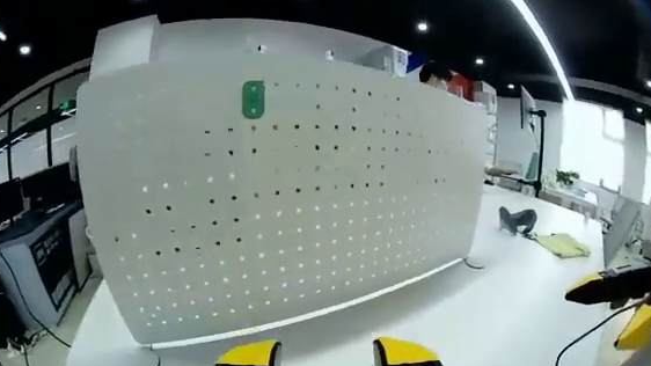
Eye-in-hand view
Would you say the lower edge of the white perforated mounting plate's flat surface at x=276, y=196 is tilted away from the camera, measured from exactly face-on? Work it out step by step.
Normal (right, down, forward): [0.44, 0.17, -0.88]
Result: Yes
